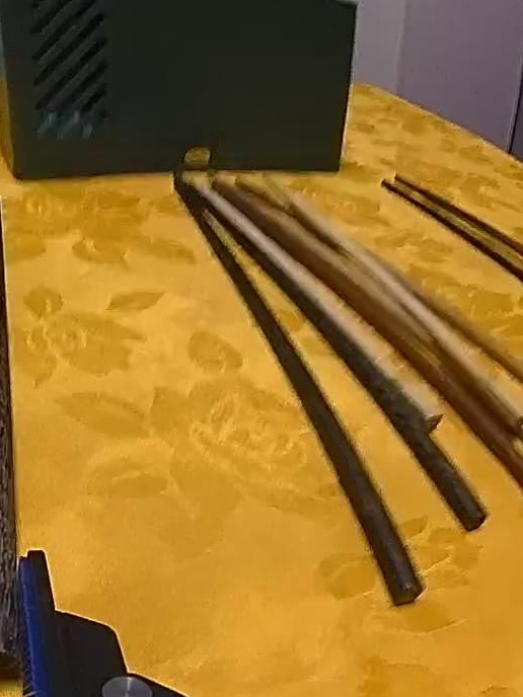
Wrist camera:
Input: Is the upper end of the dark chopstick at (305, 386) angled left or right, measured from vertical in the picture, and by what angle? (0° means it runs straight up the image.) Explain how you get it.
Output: Ends: upper (173, 184); lower (411, 602)
Result: 30 deg left
